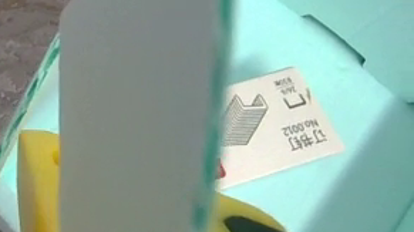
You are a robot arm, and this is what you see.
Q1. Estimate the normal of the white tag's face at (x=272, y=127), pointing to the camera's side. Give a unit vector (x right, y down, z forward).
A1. x=0.38, y=-0.28, z=-0.88

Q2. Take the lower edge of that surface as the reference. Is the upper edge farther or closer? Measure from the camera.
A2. Farther.

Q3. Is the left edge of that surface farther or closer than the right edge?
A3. Closer.

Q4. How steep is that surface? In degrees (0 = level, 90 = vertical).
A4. 1°.

